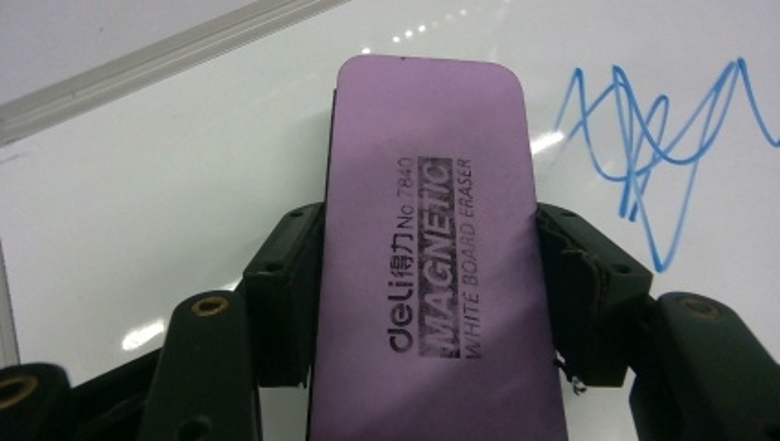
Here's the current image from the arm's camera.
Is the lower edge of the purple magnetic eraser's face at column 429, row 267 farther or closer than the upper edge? Closer.
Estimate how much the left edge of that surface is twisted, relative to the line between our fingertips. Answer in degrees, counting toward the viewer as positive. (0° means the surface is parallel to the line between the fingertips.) 2
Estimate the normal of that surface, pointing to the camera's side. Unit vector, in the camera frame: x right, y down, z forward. (0.04, -0.33, -0.94)
